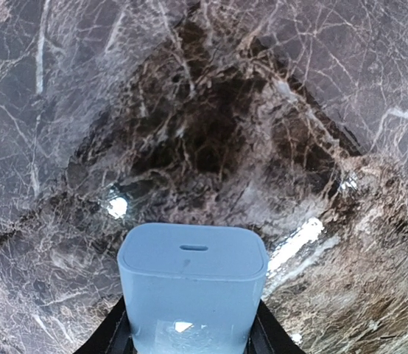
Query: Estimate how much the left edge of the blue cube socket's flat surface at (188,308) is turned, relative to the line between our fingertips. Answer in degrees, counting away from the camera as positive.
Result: 3
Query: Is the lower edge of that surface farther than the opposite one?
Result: yep
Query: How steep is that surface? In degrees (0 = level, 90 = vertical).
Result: 4 degrees
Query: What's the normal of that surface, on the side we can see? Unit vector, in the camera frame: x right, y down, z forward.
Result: [0.00, 0.26, -0.97]
